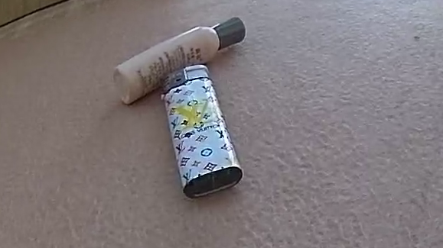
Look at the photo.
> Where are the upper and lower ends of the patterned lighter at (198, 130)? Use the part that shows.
(183, 68) and (215, 192)
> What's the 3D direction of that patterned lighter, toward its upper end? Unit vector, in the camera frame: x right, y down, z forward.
x=-0.22, y=-0.57, z=0.79
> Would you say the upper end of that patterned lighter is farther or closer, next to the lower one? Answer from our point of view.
Farther.
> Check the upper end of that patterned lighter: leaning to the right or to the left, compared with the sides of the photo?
Left.
